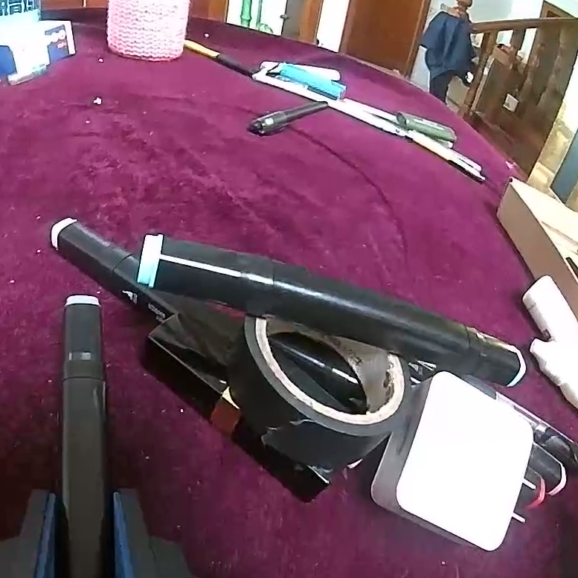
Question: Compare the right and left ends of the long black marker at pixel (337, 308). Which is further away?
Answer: The right end.

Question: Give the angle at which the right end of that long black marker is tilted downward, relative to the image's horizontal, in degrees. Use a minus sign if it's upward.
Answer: 17

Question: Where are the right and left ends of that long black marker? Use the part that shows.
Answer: (524, 375) and (139, 259)

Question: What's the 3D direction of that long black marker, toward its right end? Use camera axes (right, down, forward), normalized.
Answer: [0.93, 0.23, 0.30]

